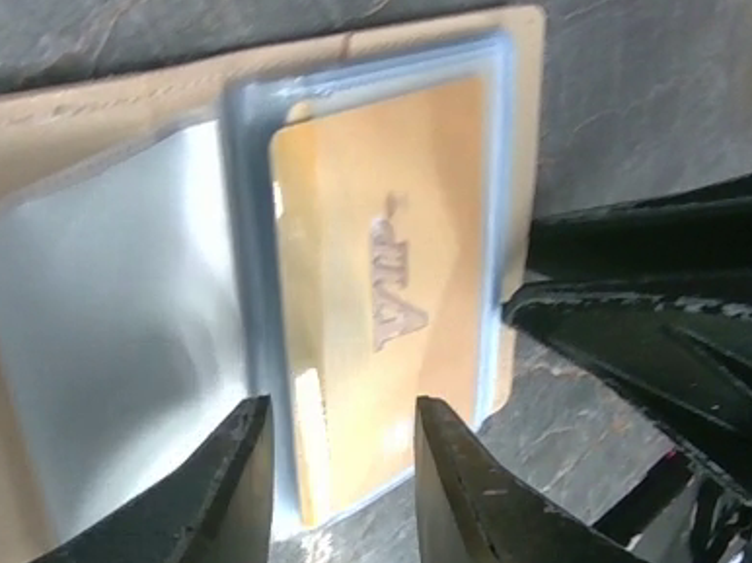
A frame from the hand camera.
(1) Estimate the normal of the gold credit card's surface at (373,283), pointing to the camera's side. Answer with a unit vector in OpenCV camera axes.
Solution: x=0.71, y=0.25, z=-0.66
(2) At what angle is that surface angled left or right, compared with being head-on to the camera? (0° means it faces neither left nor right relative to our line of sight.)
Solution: 47 deg right
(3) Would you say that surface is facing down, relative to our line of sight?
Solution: yes
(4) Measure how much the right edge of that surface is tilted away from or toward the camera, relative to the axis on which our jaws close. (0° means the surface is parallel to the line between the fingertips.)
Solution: 44 deg away
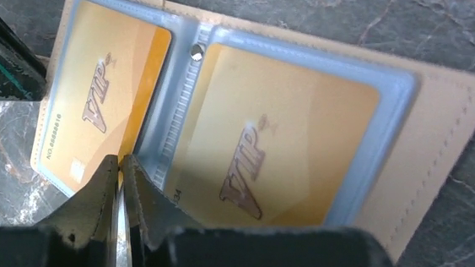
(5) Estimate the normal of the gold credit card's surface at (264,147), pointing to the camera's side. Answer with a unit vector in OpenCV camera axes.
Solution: x=-0.31, y=0.01, z=-0.95
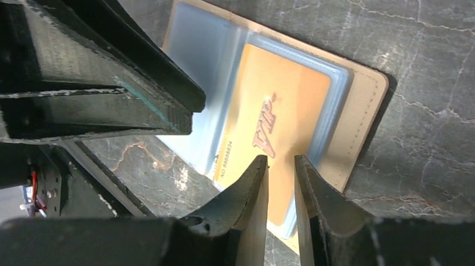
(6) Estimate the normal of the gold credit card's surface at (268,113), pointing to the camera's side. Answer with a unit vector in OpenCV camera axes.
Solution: x=-0.73, y=0.09, z=-0.68
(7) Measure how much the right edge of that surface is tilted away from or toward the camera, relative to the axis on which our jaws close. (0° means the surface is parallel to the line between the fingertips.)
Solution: 38 deg toward
